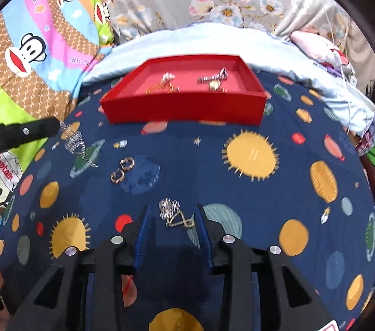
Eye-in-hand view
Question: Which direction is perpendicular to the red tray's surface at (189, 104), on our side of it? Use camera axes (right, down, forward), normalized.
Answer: x=-0.15, y=0.80, z=-0.58

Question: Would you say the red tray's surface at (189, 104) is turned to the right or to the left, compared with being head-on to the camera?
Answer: Left.

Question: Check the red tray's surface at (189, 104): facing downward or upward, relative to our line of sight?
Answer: Down.

